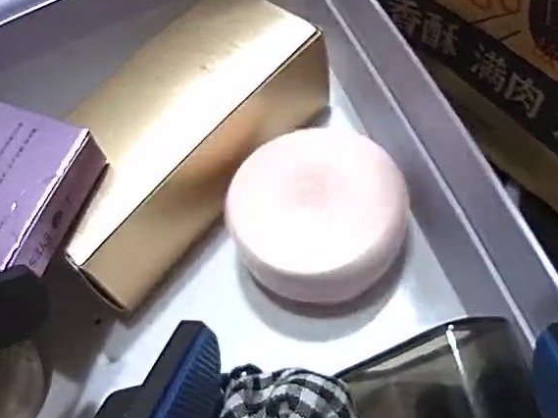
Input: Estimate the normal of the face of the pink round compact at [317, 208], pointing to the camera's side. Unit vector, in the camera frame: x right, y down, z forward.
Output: [-0.20, -0.45, -0.87]
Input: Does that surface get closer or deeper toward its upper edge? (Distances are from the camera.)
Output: deeper
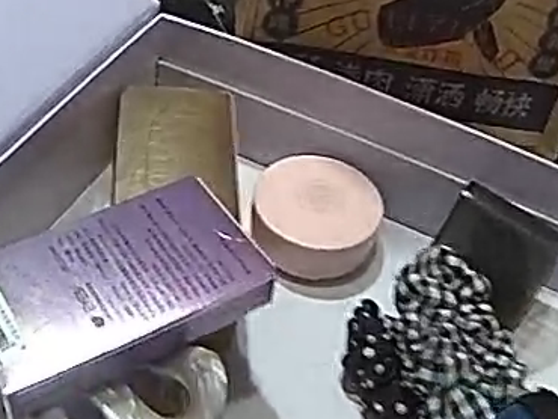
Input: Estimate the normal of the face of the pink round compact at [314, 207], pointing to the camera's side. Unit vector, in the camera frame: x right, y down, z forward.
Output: [0.12, -0.66, -0.74]
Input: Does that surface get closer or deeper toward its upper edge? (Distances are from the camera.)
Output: deeper
